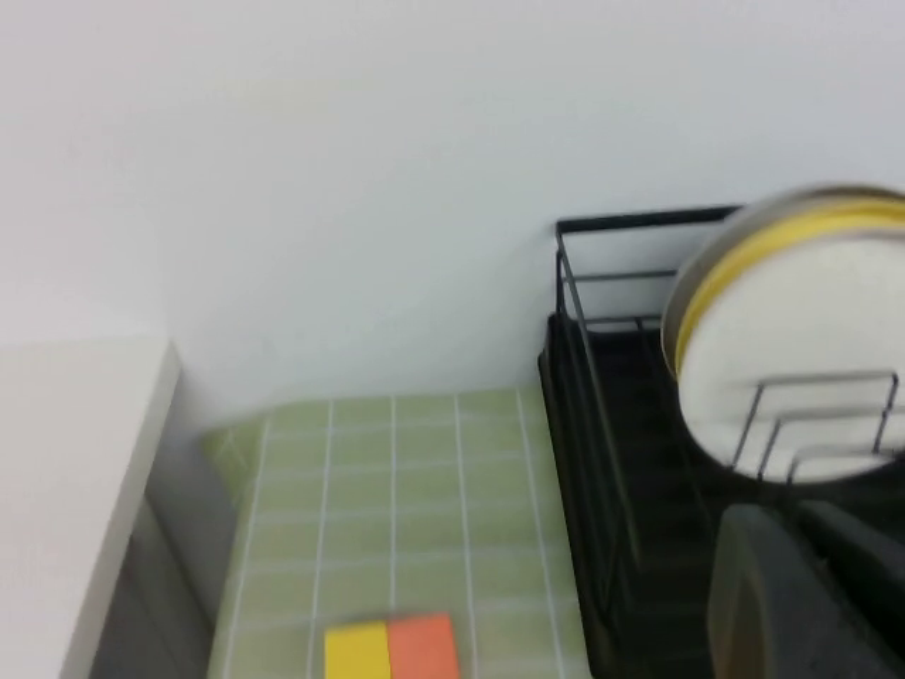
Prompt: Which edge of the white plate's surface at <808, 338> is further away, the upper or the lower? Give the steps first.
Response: Normal (right, down, forward): (0.01, 0.51, -0.86)
Result: The lower edge

